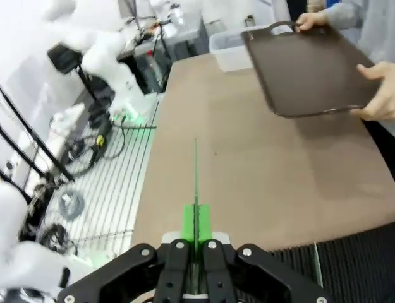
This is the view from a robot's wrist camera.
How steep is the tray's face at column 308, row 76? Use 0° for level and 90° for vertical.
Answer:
3 degrees
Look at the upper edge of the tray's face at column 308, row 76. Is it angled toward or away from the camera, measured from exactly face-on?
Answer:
away
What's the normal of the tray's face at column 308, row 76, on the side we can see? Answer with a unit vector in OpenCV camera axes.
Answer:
[-0.27, -0.62, -0.74]
